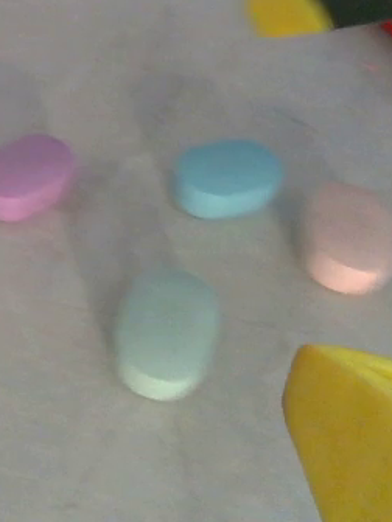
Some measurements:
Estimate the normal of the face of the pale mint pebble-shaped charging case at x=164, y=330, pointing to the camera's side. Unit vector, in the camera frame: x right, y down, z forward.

x=0.20, y=-0.59, z=-0.78

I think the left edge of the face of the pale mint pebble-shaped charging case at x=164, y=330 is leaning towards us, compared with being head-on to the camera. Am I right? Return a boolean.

true

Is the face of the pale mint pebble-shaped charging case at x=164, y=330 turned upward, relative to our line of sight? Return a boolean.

true

